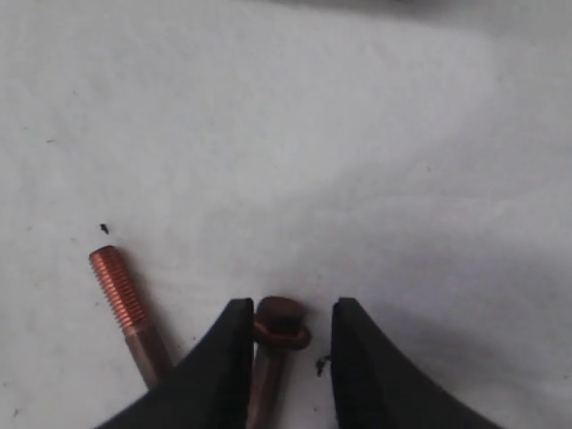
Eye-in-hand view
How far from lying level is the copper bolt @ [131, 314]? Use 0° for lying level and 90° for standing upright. 5 degrees
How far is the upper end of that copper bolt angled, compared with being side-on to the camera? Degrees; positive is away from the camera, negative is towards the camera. 2
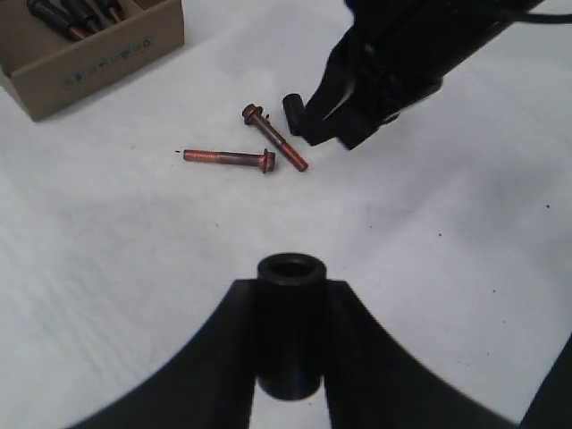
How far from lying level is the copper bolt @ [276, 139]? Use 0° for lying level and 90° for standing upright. 4 degrees
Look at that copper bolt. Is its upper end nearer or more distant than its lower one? More distant
